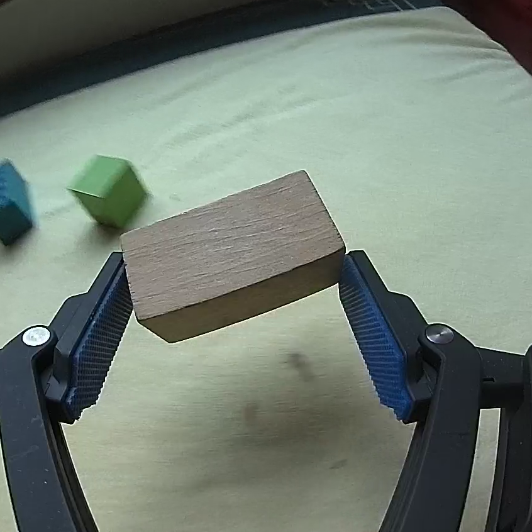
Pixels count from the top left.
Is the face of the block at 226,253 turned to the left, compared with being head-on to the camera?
yes
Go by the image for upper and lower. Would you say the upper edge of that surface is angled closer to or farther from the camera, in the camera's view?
farther
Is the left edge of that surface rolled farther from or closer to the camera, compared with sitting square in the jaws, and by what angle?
farther by 8°
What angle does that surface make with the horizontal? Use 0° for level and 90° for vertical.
14°
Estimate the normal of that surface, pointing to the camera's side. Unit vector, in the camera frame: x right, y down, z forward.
(-0.07, -0.37, -0.93)
